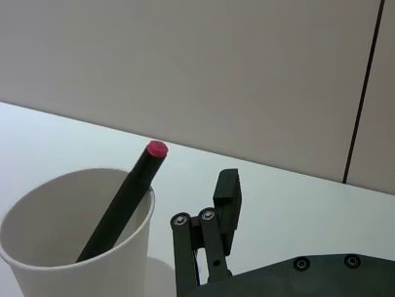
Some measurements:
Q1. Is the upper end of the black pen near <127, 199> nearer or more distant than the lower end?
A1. nearer

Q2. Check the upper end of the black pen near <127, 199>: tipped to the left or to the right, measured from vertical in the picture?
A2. to the right

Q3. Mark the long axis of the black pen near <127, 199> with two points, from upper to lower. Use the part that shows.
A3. <160, 141> and <88, 265>

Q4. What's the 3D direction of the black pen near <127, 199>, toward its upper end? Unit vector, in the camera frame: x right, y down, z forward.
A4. x=0.46, y=-0.83, z=-0.32

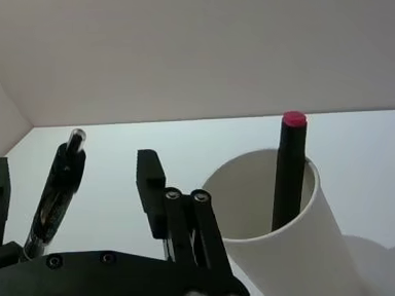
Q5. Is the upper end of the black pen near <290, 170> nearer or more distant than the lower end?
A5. nearer

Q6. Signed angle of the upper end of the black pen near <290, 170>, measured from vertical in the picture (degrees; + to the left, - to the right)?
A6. -5

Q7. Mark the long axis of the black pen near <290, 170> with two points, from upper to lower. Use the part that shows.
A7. <295, 111> and <284, 233>

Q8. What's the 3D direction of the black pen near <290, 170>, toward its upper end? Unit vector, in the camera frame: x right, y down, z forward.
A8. x=0.06, y=-0.89, z=-0.45

